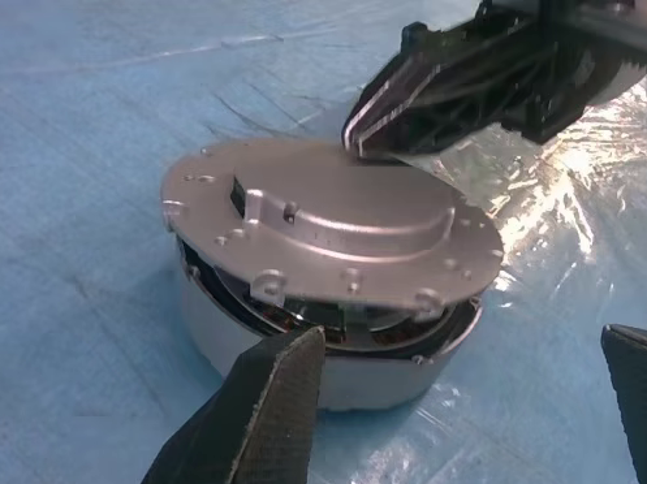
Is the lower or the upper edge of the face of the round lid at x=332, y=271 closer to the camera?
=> the lower edge
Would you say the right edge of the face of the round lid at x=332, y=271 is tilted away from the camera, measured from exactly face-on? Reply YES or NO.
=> YES
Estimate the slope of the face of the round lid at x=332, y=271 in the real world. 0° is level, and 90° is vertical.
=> 9 degrees
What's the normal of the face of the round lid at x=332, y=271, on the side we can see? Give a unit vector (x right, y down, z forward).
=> (0.15, -0.80, -0.58)
